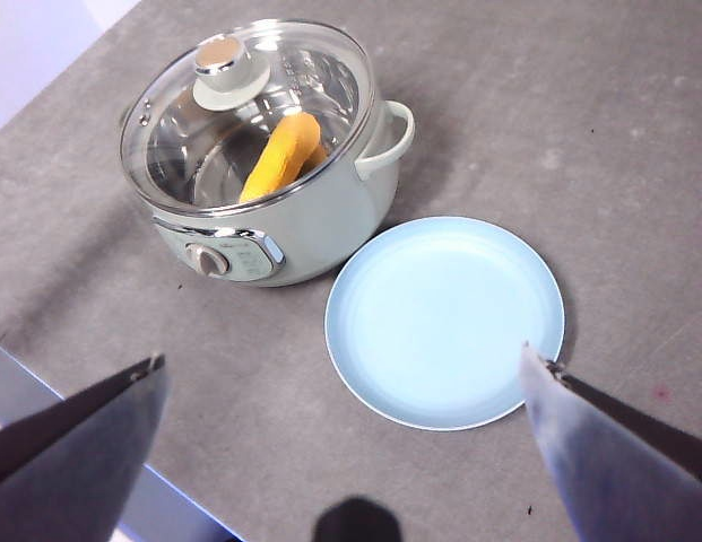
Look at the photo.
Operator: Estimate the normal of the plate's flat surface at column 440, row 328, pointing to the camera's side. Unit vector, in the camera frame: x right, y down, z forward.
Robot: [-0.22, -0.49, -0.85]
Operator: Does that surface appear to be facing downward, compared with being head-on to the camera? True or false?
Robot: False.
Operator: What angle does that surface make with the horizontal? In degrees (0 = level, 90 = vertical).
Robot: 1°.
